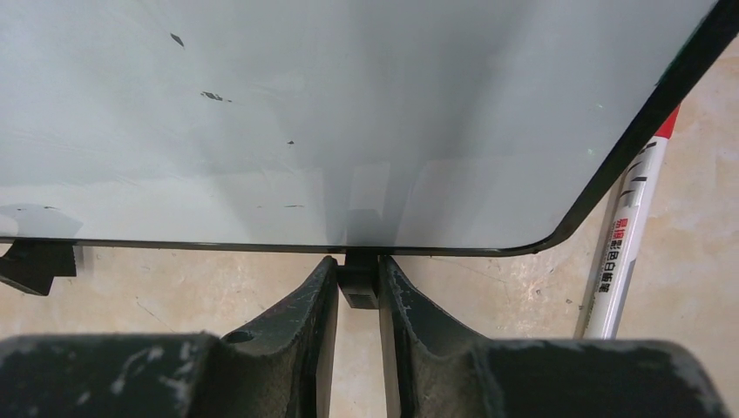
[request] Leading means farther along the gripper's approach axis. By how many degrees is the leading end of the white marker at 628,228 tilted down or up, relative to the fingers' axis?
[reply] Up by 47°.
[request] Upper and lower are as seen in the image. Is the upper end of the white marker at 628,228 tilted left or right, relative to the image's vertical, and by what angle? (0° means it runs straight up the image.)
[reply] Right by 16°.
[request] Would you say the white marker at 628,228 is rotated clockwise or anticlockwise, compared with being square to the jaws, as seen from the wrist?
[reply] Clockwise.
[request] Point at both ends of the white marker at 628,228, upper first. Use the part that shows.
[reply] 663,108 and 595,342
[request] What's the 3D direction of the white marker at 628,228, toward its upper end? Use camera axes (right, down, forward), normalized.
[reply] x=0.20, y=-0.97, z=-0.11
